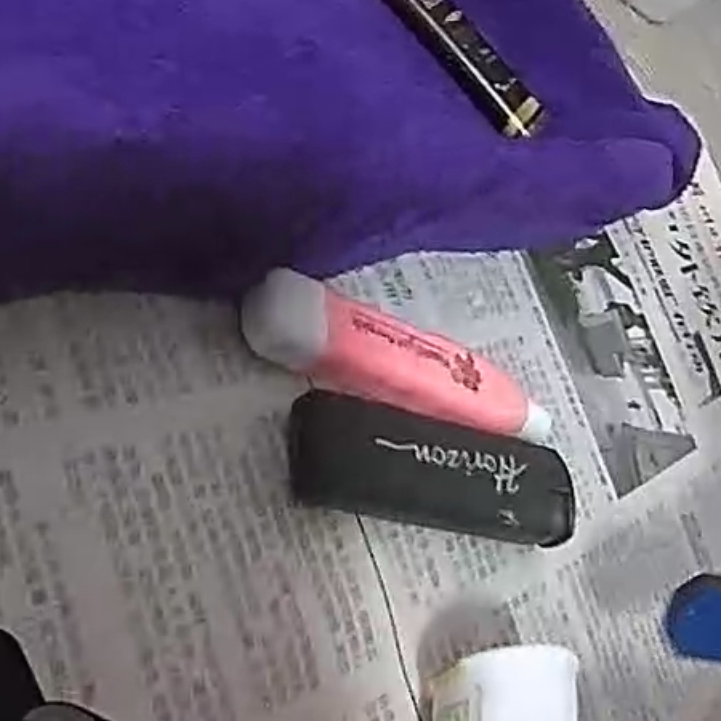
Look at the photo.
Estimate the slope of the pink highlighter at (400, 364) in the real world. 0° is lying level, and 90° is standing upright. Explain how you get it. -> Ends: right (554, 429); left (242, 302)
Axis, left to right (right, down, forward): (0.77, 0.28, 0.57)
Up: (0.64, -0.43, -0.63)
Result: 1°
